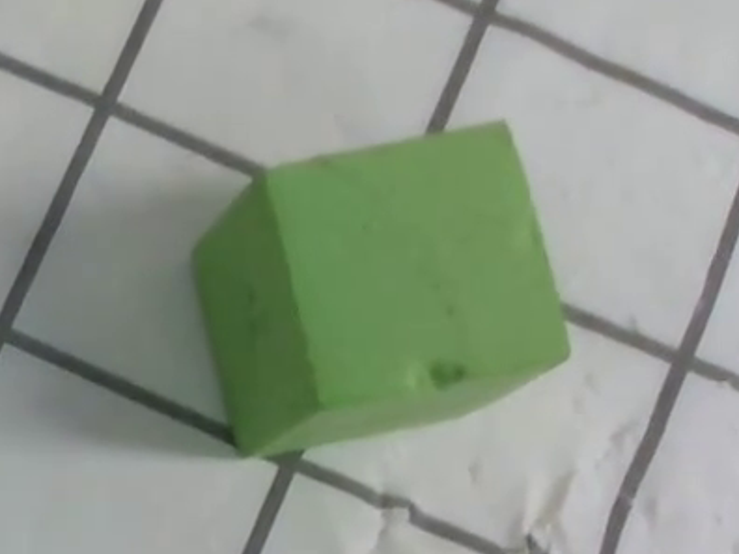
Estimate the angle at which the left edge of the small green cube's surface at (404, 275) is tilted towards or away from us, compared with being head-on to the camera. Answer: Towards us by 22 degrees
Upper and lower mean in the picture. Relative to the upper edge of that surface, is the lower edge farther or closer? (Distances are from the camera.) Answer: Closer
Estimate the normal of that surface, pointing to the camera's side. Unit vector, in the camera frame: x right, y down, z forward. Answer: (0.34, -0.29, -0.89)
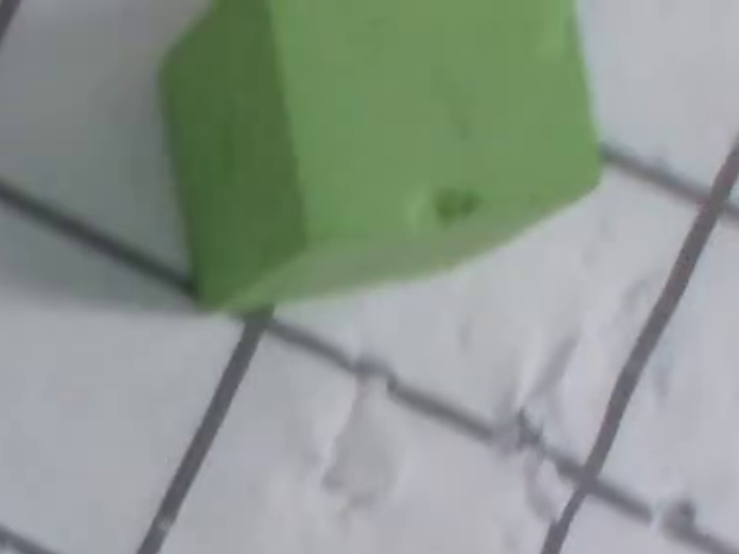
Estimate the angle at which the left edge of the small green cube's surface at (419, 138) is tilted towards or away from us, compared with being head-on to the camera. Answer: Towards us by 25 degrees
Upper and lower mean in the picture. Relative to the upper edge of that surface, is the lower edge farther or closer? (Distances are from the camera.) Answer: Closer
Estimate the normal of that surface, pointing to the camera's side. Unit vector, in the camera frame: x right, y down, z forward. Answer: (0.39, -0.20, -0.90)
